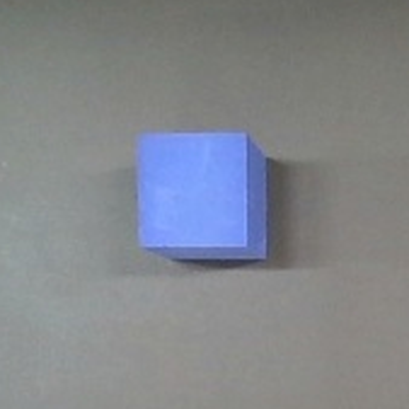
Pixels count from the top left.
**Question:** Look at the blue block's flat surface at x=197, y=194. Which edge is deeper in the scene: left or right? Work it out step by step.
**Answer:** Normal (right, down, forward): [-0.24, -0.13, -0.96]
Result: The left edge.

